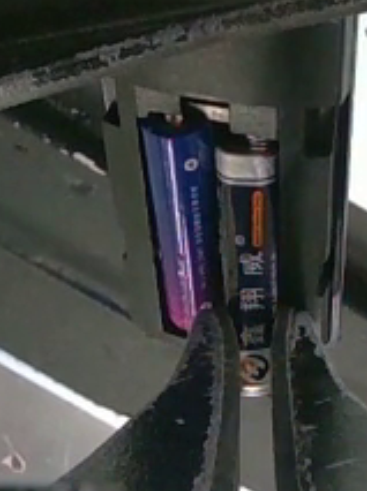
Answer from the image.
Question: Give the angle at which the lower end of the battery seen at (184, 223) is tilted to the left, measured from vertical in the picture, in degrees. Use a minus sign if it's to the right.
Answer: -5

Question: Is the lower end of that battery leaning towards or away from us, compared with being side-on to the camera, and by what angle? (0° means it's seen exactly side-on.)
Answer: 37° away from us

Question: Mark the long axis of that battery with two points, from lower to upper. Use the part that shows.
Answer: (194, 332) and (175, 114)

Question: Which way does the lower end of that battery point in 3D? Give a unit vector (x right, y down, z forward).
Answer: (0.07, 0.79, 0.61)

